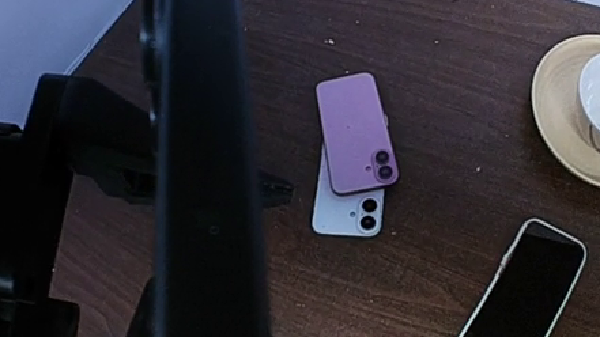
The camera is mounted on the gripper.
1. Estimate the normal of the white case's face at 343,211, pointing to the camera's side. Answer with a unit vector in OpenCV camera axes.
[-0.18, -0.43, -0.89]
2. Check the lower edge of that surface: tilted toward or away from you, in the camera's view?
toward me
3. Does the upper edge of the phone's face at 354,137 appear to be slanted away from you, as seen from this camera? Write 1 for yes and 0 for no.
1
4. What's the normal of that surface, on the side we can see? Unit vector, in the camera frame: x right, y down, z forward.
[-0.17, -0.44, -0.88]
